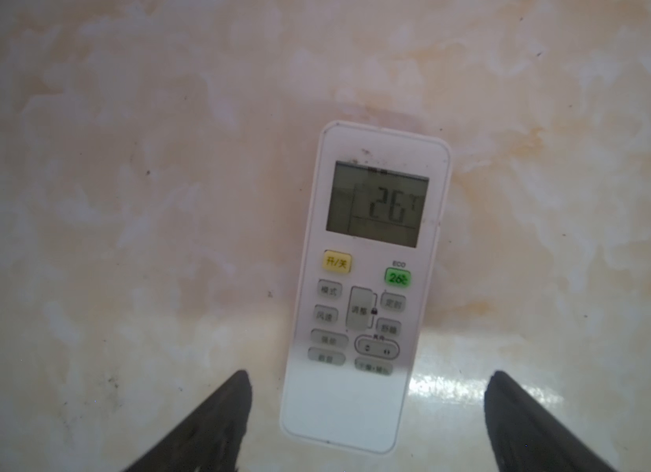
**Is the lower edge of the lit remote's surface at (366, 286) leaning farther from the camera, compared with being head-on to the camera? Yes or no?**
yes

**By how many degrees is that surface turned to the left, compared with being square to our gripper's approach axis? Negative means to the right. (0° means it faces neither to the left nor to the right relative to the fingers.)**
3

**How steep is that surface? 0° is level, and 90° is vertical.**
2 degrees

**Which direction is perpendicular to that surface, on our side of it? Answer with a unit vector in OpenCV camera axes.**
[-0.19, 0.12, -0.97]

